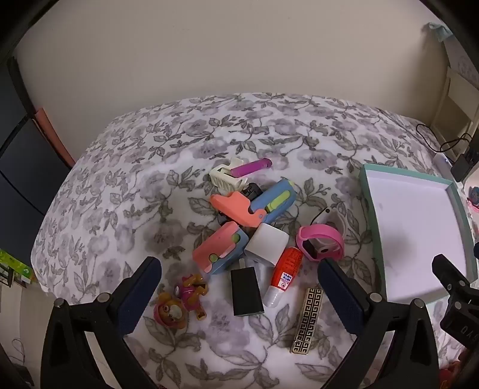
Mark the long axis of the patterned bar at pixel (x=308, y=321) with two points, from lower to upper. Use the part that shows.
(x=298, y=354) and (x=316, y=287)
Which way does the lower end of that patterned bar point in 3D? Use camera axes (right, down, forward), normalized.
[-0.29, 0.79, -0.54]
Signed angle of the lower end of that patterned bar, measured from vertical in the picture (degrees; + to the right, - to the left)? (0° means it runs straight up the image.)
-15
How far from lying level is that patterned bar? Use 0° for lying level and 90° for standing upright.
1°.
